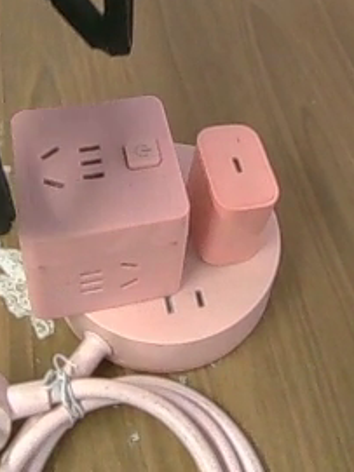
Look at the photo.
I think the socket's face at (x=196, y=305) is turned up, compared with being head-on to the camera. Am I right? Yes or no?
yes
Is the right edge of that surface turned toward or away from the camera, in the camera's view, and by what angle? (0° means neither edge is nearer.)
6° away
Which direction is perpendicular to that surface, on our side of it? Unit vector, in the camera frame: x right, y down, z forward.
(0.07, -0.49, -0.87)
